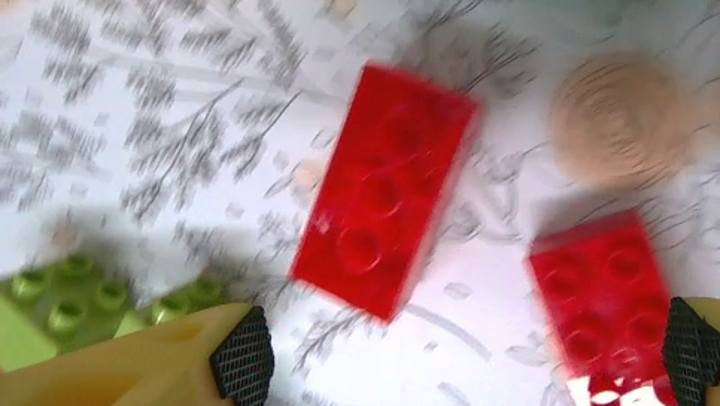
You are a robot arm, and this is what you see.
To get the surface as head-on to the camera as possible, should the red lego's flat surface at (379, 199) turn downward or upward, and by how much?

Turn it 12 degrees up.

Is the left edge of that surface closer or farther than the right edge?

Farther.

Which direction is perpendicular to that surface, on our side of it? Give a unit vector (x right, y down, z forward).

x=-0.35, y=0.19, z=-0.92

